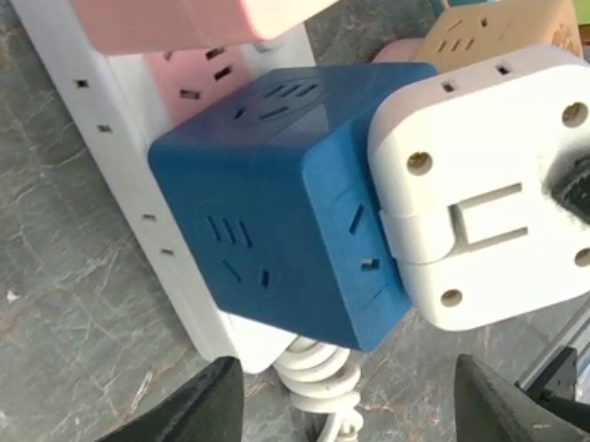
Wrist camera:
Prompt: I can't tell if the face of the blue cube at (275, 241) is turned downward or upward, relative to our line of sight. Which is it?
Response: downward

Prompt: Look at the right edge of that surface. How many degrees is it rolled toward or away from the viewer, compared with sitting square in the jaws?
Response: 36 degrees toward the viewer

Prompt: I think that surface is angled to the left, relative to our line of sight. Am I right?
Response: yes

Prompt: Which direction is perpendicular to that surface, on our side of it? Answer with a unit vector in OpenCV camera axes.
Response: [-0.64, 0.50, -0.58]

